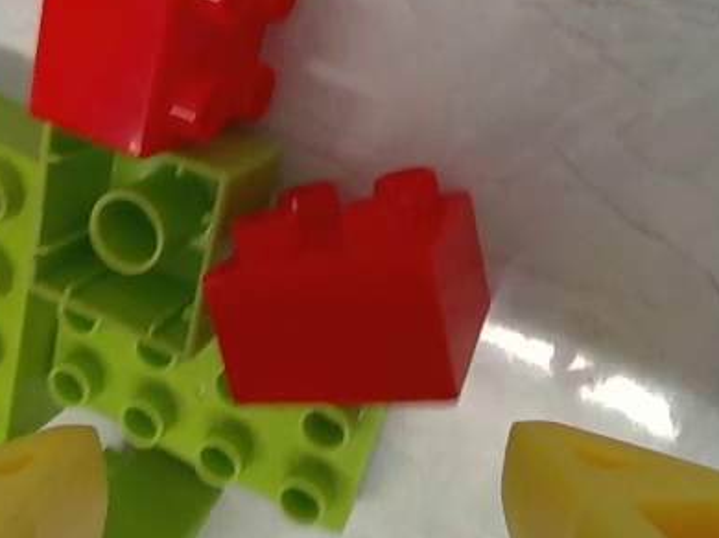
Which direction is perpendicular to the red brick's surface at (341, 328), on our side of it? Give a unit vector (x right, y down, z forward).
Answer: [-0.28, 0.36, -0.89]
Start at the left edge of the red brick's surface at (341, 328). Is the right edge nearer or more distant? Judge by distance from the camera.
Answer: Nearer
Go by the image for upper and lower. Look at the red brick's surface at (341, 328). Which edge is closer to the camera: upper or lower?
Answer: Upper
